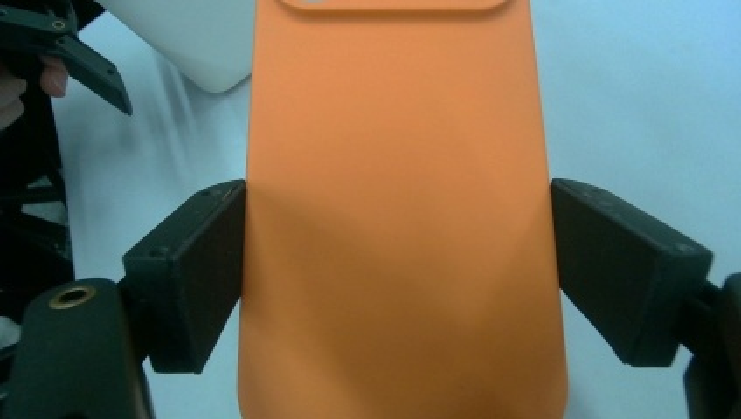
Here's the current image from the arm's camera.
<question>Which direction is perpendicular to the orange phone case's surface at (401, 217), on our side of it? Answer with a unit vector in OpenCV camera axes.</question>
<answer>(0.01, -0.15, -0.99)</answer>
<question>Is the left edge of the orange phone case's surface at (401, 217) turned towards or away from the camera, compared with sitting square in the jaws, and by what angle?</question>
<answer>0°</answer>
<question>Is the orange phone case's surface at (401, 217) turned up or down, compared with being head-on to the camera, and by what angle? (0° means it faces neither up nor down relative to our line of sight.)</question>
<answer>up by 7°</answer>
